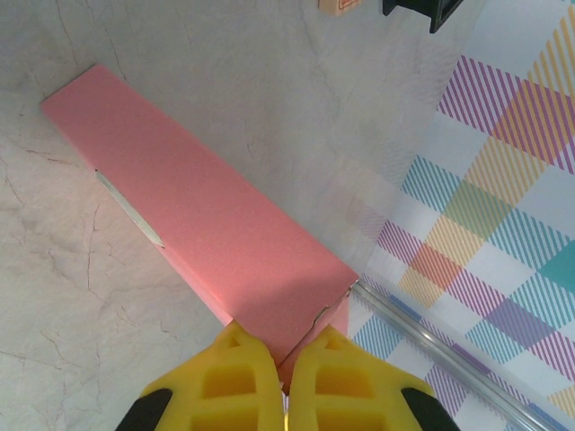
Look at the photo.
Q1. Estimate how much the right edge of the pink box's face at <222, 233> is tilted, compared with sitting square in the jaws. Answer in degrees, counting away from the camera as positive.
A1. -2

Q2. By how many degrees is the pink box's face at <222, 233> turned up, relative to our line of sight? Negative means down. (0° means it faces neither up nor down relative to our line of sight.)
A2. 27

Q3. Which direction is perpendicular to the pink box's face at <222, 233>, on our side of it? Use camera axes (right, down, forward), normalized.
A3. (-0.02, -0.50, -0.87)

